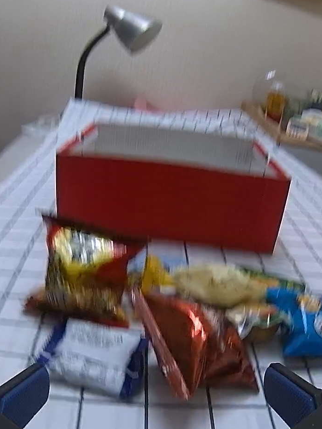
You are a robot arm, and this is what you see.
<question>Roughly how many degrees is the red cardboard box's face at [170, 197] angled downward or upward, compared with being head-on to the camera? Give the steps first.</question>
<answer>Normal (right, down, forward): [-0.06, 0.48, -0.87]
Result: 26 degrees downward</answer>
